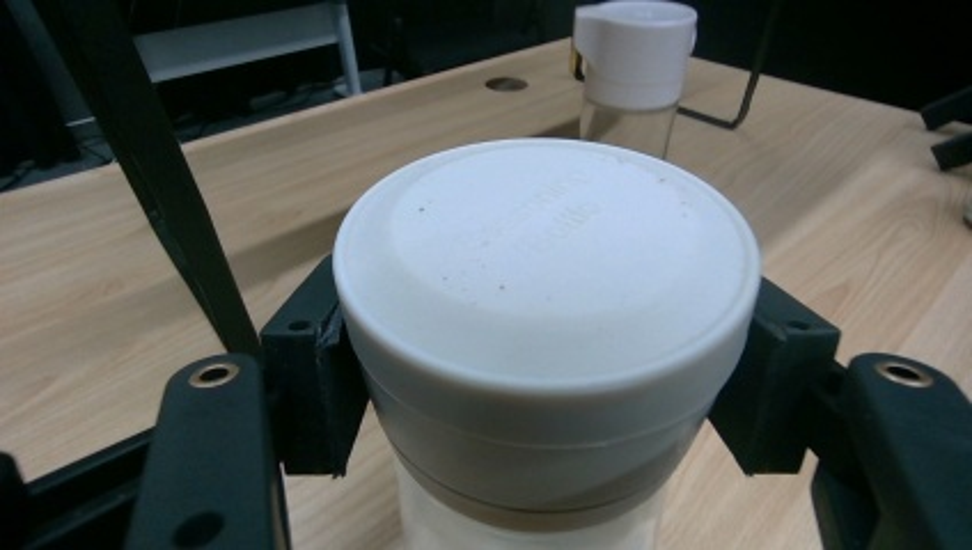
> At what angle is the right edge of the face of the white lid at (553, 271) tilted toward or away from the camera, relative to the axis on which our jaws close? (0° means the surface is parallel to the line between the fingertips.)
Toward by 1°.
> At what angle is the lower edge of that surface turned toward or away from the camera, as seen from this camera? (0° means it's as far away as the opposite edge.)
Toward by 47°.
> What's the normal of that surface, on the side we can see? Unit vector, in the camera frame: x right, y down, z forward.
[-0.02, -0.72, -0.69]
